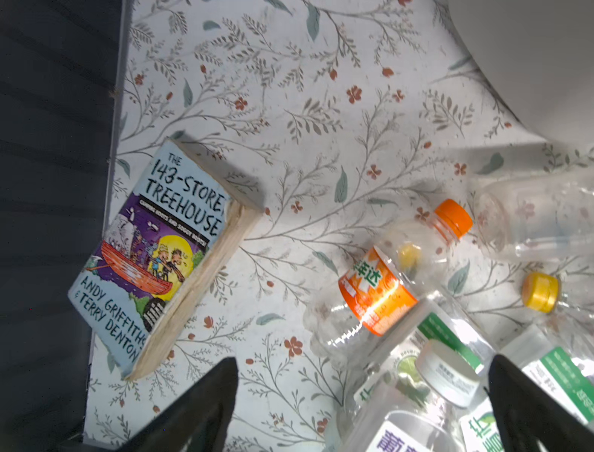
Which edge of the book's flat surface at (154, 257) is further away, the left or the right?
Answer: Left.
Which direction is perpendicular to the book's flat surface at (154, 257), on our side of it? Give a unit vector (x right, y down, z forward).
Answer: [-0.46, -0.12, -0.88]
